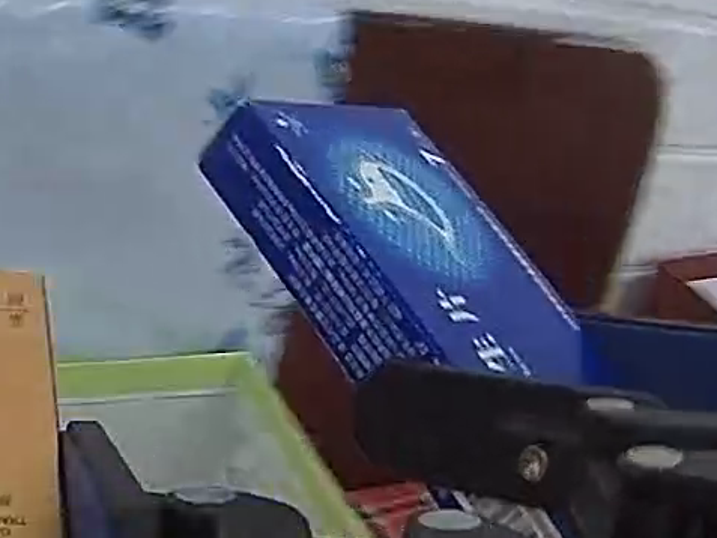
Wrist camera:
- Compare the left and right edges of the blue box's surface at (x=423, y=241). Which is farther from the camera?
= right
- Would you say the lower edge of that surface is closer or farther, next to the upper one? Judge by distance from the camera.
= closer
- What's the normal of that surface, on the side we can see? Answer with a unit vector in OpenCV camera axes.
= x=0.53, y=-0.61, z=-0.59
